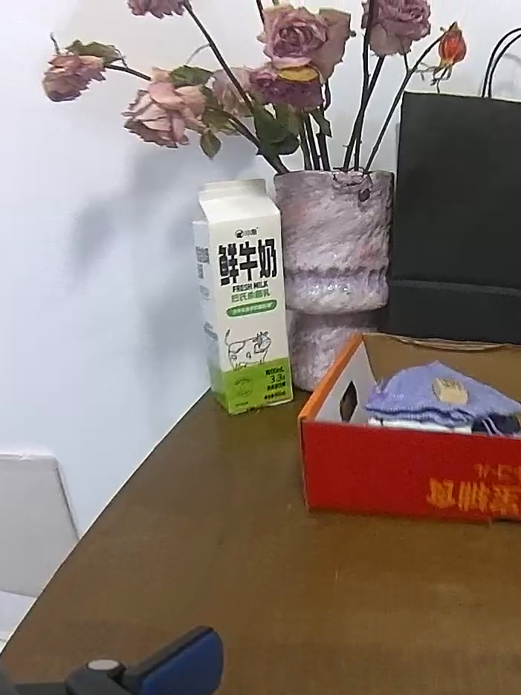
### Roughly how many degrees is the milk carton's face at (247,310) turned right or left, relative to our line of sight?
18 degrees right

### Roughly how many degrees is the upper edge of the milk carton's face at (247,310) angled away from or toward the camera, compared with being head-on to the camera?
10 degrees toward the camera

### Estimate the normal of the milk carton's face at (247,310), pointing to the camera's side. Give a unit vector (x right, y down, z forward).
x=0.32, y=0.23, z=-0.92

